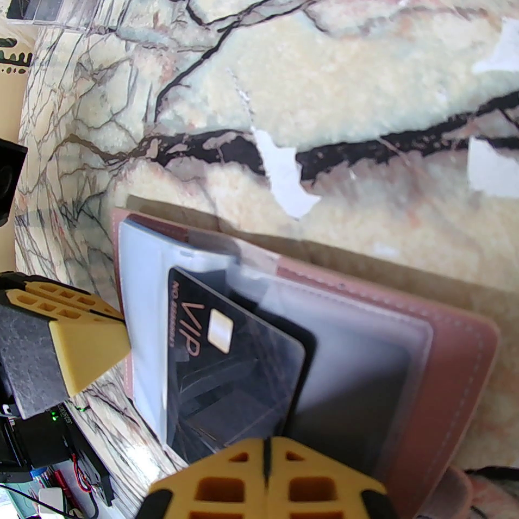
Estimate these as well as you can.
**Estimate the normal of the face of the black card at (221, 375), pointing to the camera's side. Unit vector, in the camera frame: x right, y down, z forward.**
(-0.67, 0.09, -0.74)

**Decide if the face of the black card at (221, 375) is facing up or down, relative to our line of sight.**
Down

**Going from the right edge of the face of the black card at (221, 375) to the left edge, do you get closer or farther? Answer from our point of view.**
Farther

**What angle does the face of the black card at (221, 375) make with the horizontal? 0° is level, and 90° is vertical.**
1 degree

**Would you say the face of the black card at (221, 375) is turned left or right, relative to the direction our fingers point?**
Left

